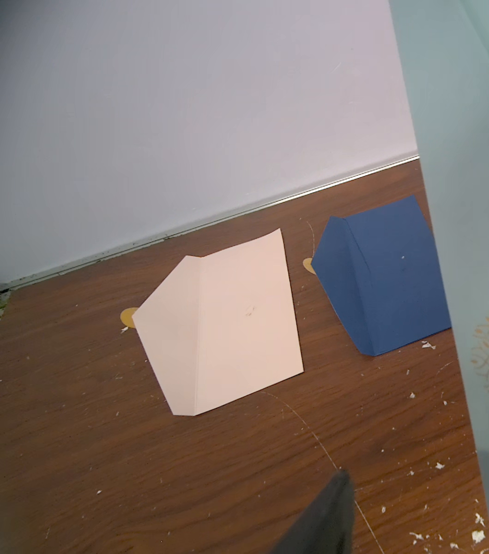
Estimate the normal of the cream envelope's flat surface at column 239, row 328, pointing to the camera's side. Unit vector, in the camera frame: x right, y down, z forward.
x=-0.49, y=-0.61, z=-0.62
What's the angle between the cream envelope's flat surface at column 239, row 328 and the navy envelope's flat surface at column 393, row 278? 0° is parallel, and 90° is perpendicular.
1°.
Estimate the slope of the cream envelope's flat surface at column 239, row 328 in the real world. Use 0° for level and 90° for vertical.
1°.
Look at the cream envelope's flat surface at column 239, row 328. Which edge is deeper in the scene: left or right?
Left.
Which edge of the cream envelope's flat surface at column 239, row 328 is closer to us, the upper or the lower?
Lower.
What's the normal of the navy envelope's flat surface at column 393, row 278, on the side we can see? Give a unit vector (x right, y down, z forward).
x=-0.50, y=-0.60, z=-0.62
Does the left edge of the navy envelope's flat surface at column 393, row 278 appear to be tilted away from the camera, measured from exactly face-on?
Yes.
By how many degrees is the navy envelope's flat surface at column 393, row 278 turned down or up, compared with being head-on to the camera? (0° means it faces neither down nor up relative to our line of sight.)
38° up.
